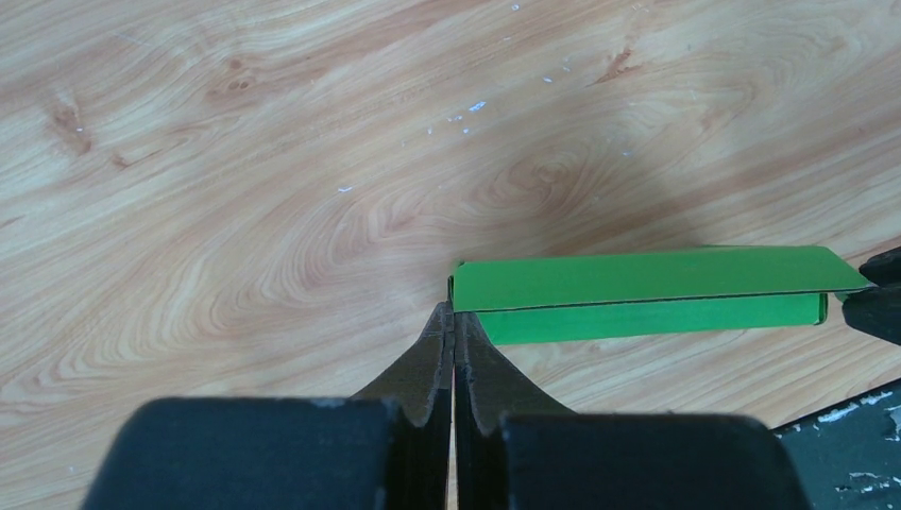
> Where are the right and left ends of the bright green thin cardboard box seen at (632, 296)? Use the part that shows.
(869, 279) and (452, 309)
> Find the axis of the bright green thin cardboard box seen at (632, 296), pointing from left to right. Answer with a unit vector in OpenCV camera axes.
(1.00, -0.07, -0.04)
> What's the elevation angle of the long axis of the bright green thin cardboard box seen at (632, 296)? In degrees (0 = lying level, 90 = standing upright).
1 degree
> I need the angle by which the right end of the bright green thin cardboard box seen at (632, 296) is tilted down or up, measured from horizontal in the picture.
4 degrees up
